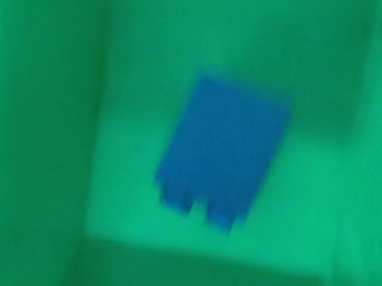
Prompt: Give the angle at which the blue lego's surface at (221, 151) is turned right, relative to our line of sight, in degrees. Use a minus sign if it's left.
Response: 0

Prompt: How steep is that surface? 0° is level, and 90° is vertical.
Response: 4 degrees.

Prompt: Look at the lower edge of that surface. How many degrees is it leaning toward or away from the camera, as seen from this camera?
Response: Toward by 3 degrees.

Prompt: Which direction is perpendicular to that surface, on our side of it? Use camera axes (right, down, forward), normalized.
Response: (-0.07, -0.07, -1.00)

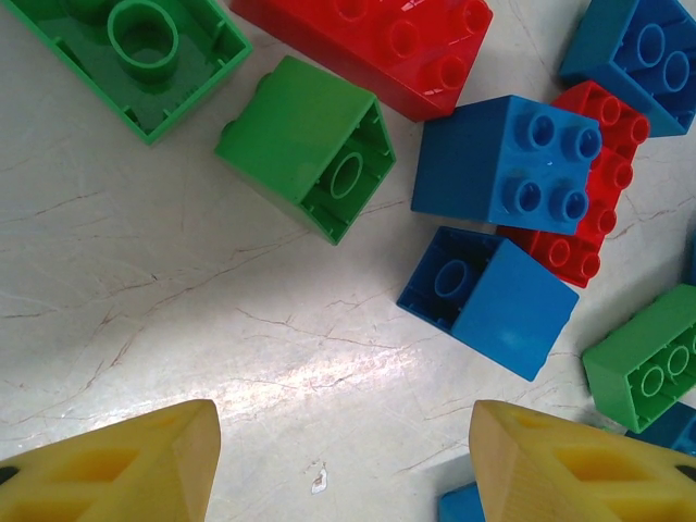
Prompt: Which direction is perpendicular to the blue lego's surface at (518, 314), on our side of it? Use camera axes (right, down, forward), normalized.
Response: (0.38, 0.18, -0.91)

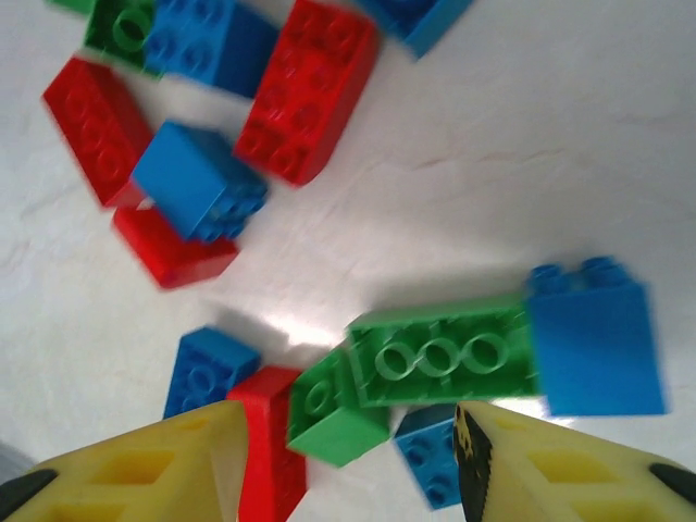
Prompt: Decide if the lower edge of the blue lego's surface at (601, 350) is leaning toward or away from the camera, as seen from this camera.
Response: Away.

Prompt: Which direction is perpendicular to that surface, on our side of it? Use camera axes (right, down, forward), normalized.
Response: (-0.36, 0.14, -0.92)

